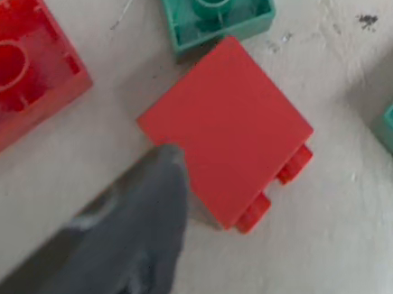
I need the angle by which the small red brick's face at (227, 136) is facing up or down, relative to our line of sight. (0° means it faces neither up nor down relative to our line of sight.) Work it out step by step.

Normal (right, down, forward): (0.00, -0.11, -0.99)
Result: Up by 7°.

